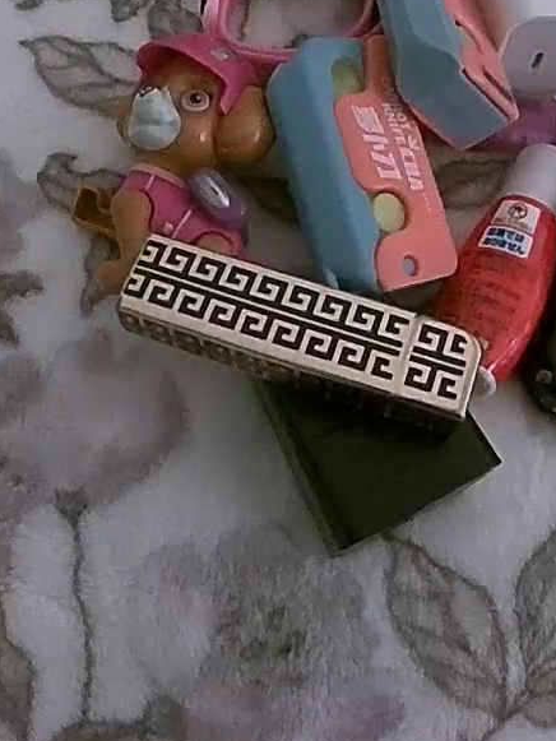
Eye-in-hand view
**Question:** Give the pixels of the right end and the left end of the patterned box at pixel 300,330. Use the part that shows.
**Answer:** 478,380 and 123,277

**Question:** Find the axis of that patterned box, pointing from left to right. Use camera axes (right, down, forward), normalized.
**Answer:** (0.95, 0.29, -0.14)

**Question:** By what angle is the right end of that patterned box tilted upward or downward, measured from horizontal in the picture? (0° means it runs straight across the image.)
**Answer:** 16° downward.

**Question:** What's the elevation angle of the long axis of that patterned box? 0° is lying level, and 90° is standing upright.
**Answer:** 6°.

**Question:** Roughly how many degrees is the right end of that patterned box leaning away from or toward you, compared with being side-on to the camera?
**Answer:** 8° toward me.

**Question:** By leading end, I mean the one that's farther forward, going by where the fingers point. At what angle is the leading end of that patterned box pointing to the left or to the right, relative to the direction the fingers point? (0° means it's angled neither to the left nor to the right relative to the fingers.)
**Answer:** 72° to the left.

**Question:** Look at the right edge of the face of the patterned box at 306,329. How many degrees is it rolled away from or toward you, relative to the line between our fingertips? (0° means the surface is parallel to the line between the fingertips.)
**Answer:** 5° toward me.

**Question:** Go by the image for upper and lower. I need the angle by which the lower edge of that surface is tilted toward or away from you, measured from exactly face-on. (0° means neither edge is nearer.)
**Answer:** 22° toward me.

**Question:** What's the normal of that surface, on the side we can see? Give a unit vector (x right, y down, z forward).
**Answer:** (-0.02, -0.33, -0.94)

